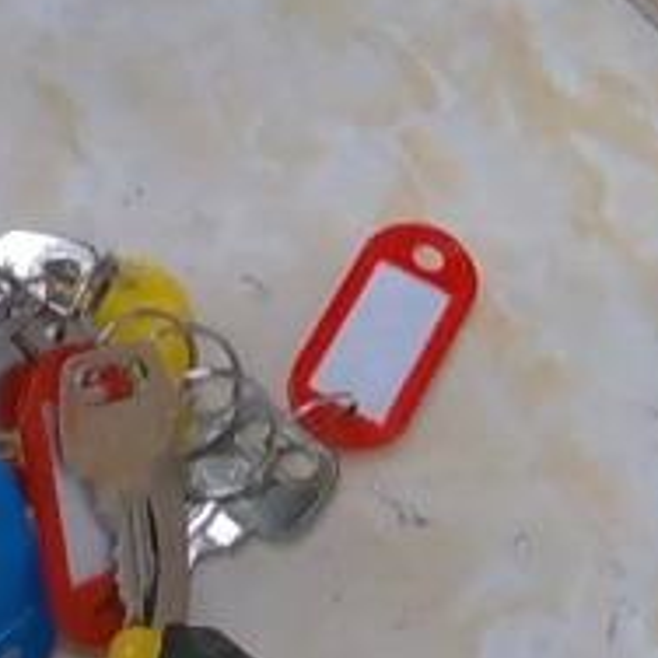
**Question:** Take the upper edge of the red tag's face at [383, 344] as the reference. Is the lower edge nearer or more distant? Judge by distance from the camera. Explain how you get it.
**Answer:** Normal (right, down, forward): x=0.22, y=-0.42, z=-0.88
Result: Nearer

